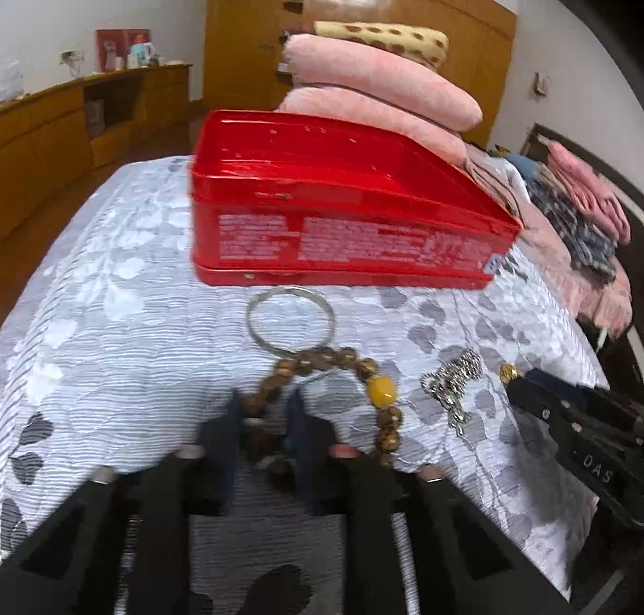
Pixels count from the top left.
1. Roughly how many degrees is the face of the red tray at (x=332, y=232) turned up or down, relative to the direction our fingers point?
35 degrees down
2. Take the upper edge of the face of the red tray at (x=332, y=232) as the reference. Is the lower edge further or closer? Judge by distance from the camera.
Further
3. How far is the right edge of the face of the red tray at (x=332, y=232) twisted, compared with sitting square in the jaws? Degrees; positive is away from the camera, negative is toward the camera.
6
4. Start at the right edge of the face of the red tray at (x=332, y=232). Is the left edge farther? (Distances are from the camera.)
No
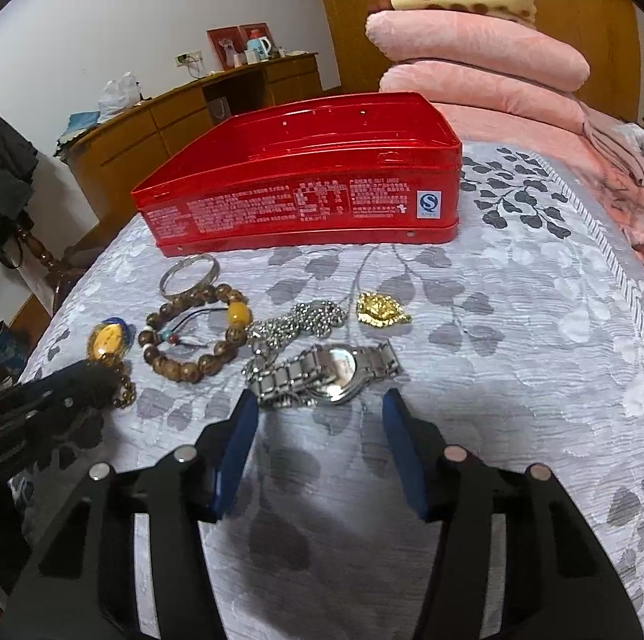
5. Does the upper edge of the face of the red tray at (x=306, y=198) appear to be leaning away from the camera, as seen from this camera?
No
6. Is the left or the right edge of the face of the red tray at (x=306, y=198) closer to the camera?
Right
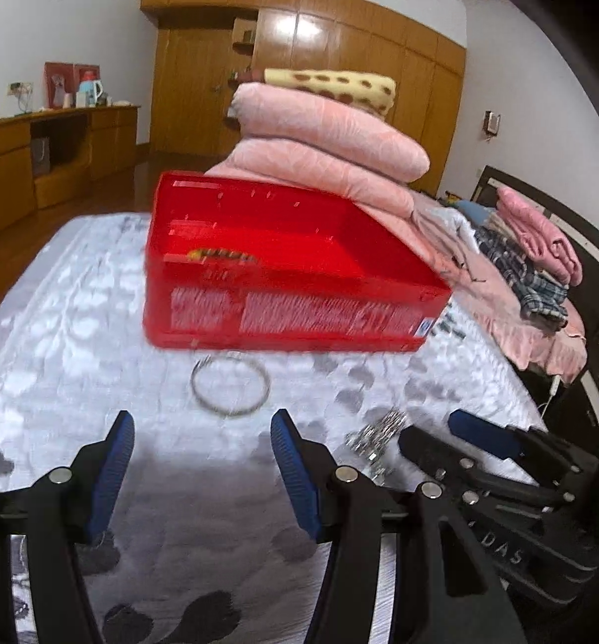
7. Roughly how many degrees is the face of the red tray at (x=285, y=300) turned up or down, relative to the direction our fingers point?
27 degrees down
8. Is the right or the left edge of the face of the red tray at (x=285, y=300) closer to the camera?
Left
